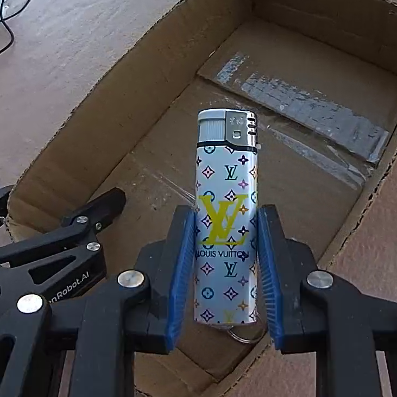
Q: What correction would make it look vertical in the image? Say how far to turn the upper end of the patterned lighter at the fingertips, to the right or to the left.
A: Turn it 1° left
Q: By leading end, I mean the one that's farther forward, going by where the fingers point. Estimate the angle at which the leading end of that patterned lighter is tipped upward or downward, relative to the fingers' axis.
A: 60° up
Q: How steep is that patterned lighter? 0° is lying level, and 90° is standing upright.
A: 14°
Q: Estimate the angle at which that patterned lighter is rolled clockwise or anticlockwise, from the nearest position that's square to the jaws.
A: 0°
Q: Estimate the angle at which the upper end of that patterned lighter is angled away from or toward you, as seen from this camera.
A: 0°
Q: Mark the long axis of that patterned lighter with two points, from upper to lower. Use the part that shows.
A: column 228, row 108 and column 226, row 326
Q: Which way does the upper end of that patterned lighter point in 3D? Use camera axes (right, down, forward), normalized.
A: [0.02, -1.00, 0.06]
